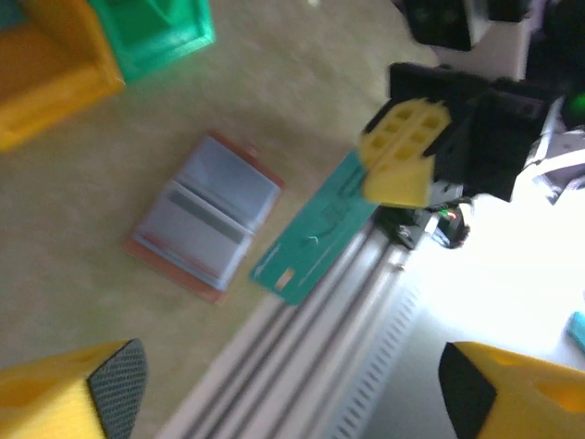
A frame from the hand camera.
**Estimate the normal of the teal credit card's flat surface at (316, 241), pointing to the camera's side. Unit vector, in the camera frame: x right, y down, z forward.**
x=0.58, y=0.42, z=-0.70

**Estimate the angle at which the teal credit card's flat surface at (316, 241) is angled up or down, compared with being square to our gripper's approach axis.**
2 degrees down.

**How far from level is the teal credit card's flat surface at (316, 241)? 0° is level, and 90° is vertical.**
42 degrees.

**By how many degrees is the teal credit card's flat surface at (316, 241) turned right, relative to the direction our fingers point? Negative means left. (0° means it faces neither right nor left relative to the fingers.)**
36

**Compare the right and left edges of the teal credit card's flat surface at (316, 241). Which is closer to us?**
Left.

